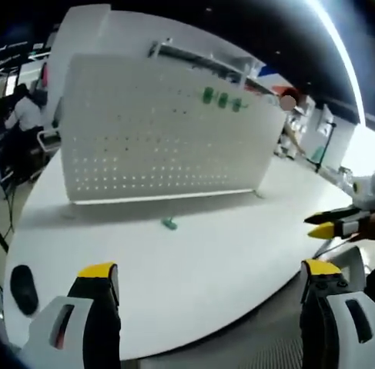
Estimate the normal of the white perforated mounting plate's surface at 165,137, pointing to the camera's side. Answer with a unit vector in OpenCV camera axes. (0.41, 0.52, -0.75)
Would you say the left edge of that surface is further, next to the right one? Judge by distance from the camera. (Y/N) N
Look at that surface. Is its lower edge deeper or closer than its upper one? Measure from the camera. deeper
